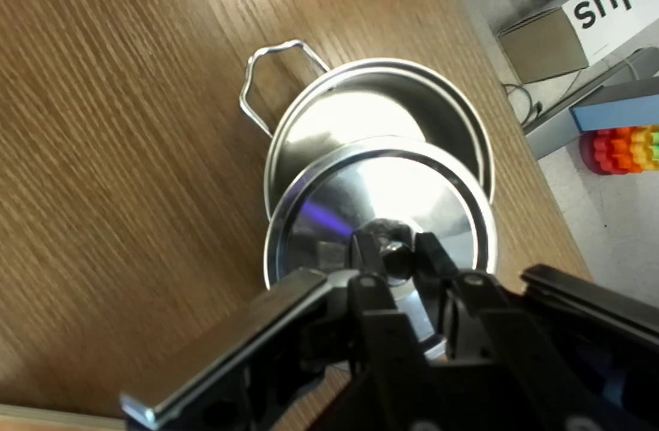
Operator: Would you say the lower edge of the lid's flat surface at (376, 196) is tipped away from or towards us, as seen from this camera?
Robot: away
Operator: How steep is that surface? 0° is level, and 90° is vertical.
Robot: 12 degrees
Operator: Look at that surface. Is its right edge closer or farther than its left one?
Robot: farther
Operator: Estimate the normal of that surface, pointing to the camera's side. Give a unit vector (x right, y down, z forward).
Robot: (0.10, 0.27, -0.96)
